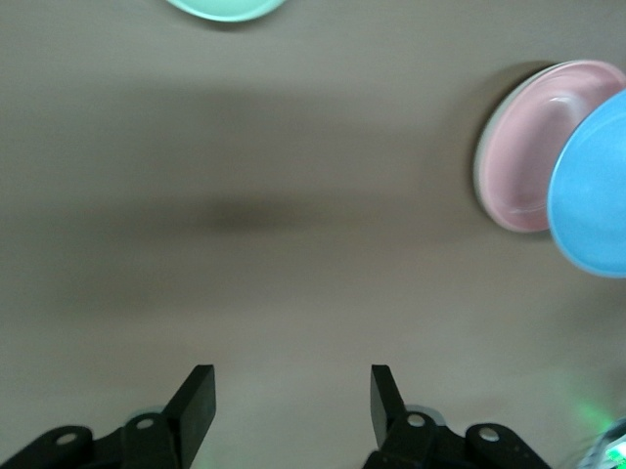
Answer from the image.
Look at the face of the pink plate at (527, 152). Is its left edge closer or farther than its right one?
closer
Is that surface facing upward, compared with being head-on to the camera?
no
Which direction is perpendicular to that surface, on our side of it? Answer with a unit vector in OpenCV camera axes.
(0.25, 0.43, -0.87)
